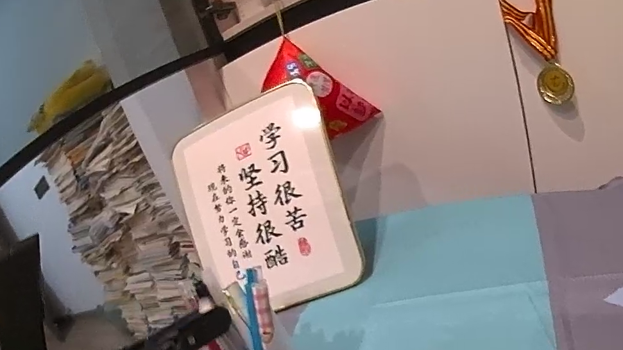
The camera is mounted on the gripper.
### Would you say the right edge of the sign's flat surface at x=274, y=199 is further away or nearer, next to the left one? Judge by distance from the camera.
Nearer.

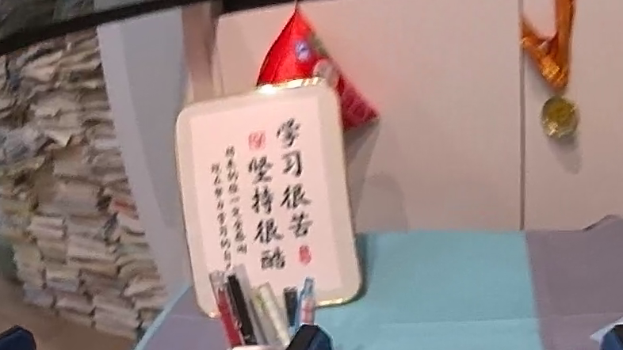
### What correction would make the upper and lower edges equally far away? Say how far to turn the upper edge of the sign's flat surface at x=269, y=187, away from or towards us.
Turn it 2 deg towards us.

